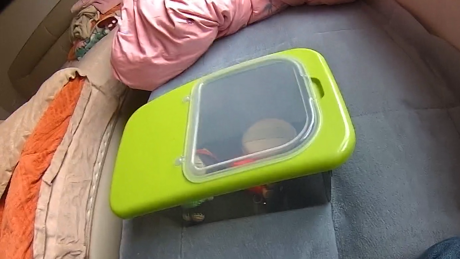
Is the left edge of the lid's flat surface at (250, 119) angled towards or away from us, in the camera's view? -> away from us
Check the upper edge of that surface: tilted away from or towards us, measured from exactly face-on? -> away from us
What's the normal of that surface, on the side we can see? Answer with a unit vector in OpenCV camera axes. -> x=-0.40, y=-0.59, z=-0.70
